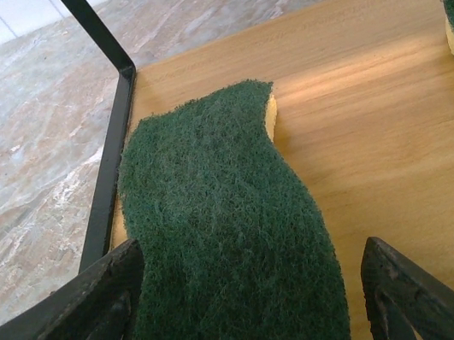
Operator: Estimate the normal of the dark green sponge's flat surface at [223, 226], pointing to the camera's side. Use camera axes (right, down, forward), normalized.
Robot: [-0.35, -0.54, -0.76]
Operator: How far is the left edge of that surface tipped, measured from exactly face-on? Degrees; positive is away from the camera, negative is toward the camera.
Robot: 23
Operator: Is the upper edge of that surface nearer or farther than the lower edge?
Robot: Farther.
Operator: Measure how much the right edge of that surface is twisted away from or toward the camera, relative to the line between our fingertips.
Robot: 17 deg toward.
